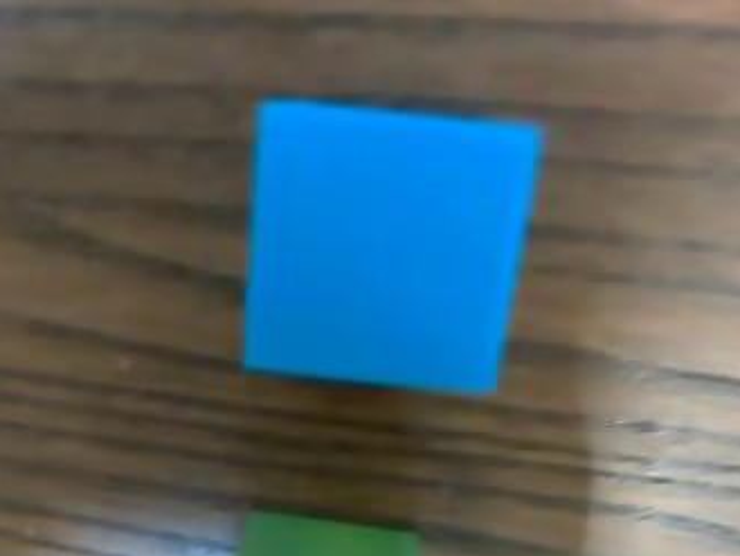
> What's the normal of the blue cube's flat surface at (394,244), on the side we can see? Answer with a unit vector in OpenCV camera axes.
(-0.02, 0.15, -0.99)
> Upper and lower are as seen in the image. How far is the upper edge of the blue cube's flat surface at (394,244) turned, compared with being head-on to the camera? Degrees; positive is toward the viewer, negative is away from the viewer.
6
